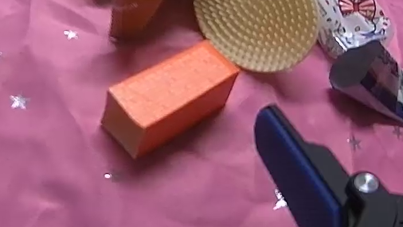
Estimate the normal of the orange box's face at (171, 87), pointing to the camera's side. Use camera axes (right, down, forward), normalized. (0.30, -0.51, -0.81)
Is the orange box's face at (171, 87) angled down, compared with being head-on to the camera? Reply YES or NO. NO
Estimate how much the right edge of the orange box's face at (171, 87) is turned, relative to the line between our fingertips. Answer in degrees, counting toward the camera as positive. -5
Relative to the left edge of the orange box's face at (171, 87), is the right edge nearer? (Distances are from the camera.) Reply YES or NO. NO
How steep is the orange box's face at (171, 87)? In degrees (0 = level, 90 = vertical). 3 deg
